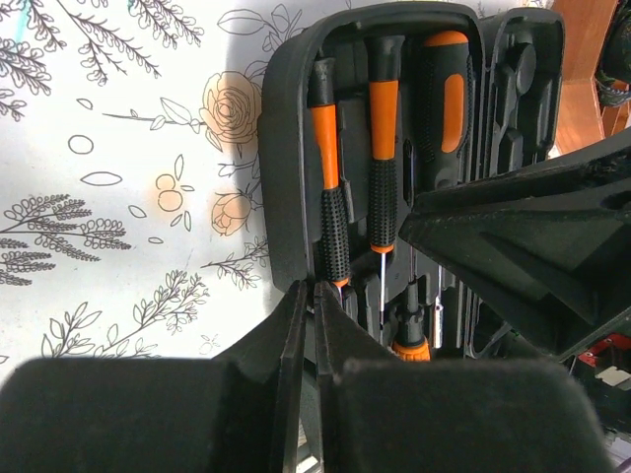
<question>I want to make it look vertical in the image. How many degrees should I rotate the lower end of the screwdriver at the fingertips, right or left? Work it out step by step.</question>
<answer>Ends: lower (340, 297); upper (320, 58)
Result: Turn it left by 5 degrees</answer>
